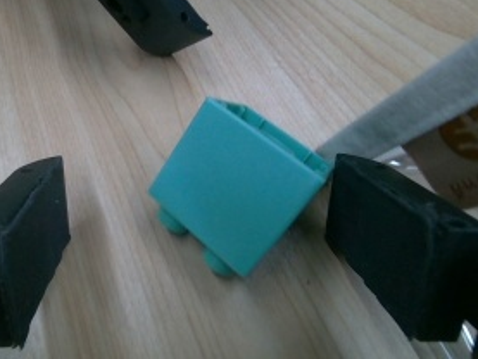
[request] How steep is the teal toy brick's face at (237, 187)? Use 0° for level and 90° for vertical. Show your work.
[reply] Normal (right, down, forward): x=-0.29, y=0.06, z=-0.95
Up: x=0.17, y=-0.43, z=-0.88
Result: 40°.
